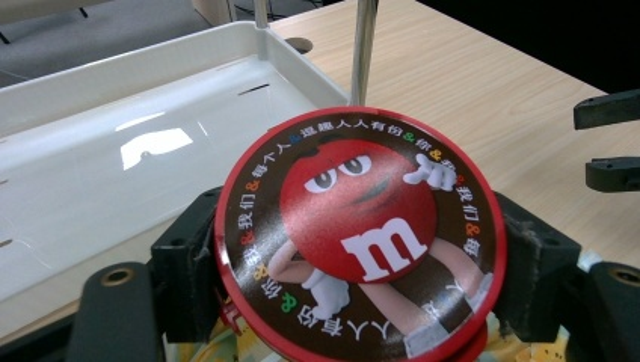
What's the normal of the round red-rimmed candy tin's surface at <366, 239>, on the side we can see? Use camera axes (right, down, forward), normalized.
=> x=0.00, y=-0.52, z=-0.85
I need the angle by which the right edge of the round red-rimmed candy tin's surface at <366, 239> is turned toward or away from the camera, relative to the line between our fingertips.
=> 0°
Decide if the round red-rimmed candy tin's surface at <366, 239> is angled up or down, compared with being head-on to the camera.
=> up
